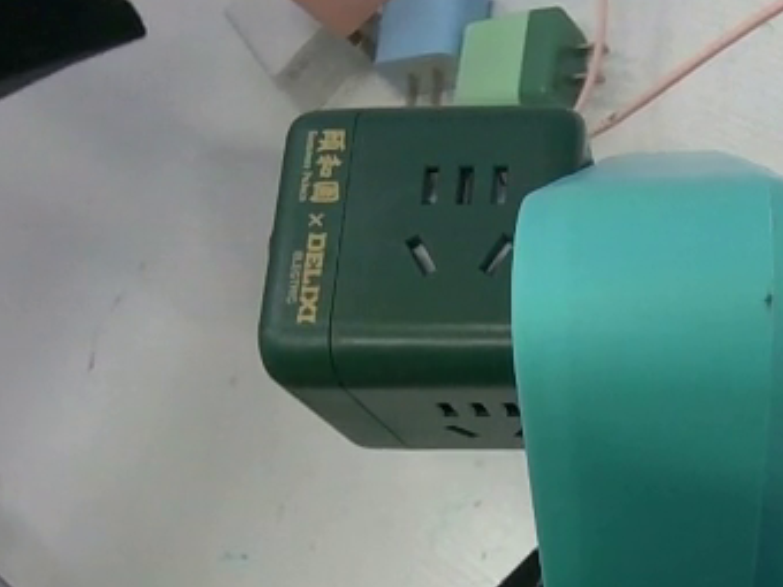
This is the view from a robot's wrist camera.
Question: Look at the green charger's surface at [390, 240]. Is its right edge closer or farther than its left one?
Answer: closer

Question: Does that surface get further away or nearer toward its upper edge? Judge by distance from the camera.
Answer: further away

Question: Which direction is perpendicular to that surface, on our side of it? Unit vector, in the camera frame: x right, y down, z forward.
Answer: [-0.32, -0.41, -0.85]

